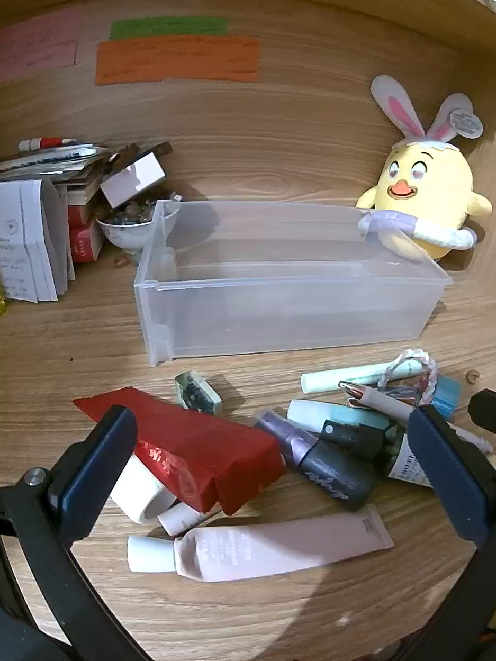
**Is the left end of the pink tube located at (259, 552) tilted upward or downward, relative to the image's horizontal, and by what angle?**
7° down

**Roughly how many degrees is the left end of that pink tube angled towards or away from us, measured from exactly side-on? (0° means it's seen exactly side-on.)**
11° towards

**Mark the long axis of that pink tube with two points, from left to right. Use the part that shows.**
(127, 556) and (388, 523)

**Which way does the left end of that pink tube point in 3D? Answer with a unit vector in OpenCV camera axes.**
x=-0.98, y=-0.01, z=-0.18

